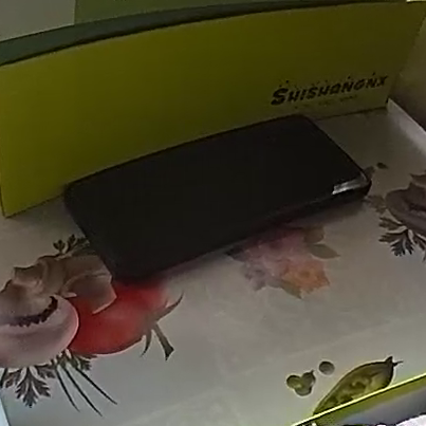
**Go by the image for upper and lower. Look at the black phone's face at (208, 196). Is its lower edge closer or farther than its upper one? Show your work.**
Normal (right, down, forward): x=0.12, y=-0.69, z=-0.71
Result: Closer.

